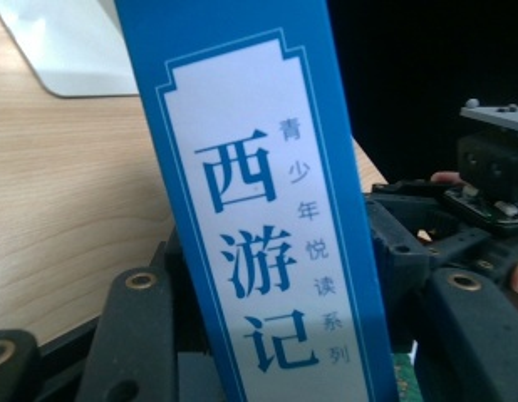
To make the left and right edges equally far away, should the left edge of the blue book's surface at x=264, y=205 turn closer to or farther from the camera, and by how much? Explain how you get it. Normal (right, down, forward): [-0.01, 0.23, -0.97]
Result: 0 deg
